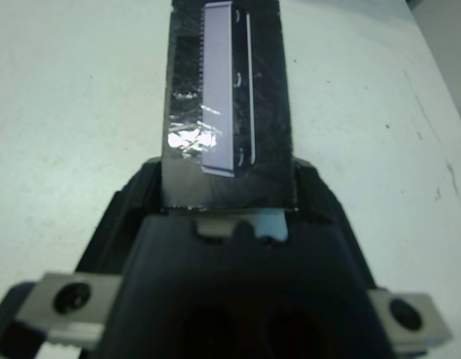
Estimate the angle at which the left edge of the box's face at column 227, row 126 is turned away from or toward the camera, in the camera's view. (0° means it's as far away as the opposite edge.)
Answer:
Away from the camera by 1°.
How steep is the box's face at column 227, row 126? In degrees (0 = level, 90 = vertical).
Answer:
17°.
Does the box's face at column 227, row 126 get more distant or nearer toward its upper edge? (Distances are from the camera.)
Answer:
More distant.
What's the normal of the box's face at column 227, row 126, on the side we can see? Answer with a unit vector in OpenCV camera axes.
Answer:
x=0.00, y=-0.23, z=-0.97
